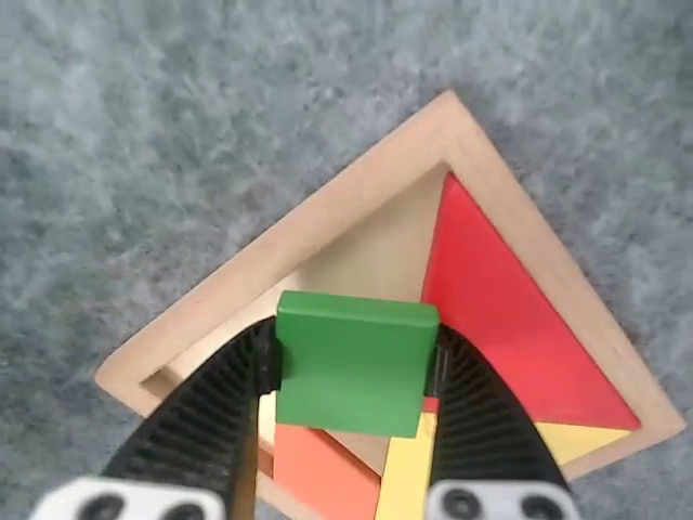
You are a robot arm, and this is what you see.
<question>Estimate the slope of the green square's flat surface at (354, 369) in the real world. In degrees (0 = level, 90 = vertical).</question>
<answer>5°</answer>
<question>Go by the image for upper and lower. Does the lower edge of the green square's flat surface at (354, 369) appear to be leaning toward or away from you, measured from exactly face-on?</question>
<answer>Away</answer>
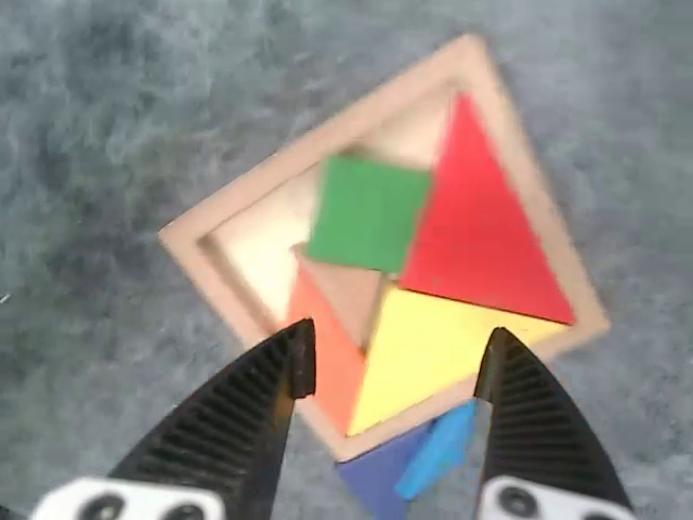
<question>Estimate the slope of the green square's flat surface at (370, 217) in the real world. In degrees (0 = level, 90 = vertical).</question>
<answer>3°</answer>
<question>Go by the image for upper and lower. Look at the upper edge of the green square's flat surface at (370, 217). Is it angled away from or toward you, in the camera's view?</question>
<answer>Toward</answer>
